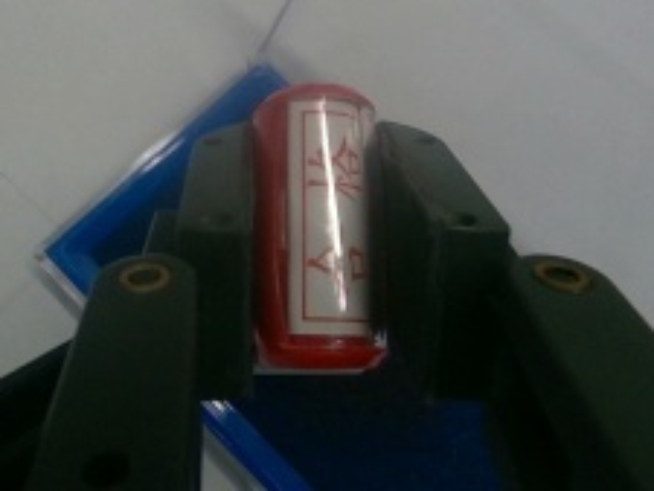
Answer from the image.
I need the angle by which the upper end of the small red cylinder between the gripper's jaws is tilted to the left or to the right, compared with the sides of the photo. right by 2 deg
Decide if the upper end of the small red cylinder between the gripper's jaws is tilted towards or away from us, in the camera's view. away
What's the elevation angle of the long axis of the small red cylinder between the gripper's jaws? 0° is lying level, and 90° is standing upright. 0 deg
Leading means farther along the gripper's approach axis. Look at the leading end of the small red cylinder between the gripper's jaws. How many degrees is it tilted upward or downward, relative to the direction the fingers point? up by 51 deg
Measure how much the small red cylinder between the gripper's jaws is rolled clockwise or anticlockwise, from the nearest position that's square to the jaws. clockwise by 5 deg
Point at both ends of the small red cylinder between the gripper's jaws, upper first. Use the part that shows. 318,85 and 308,370
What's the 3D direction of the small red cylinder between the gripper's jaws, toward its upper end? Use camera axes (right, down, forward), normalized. x=0.03, y=-0.97, z=0.23
